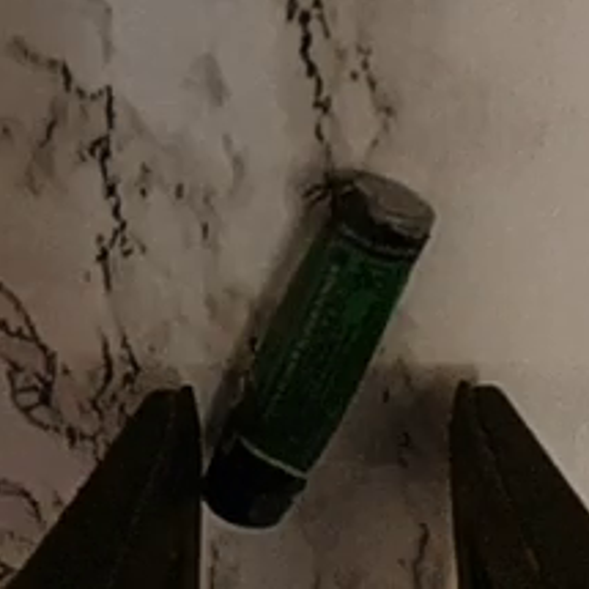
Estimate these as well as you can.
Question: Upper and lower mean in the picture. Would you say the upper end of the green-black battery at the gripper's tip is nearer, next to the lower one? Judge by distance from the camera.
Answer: yes

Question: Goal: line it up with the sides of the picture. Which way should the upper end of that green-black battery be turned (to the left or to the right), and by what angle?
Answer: turn it left by 26 degrees

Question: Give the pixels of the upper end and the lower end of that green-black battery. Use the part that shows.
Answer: (398, 182) and (233, 524)

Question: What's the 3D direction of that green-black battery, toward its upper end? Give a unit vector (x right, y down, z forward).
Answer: [0.37, -0.83, -0.42]

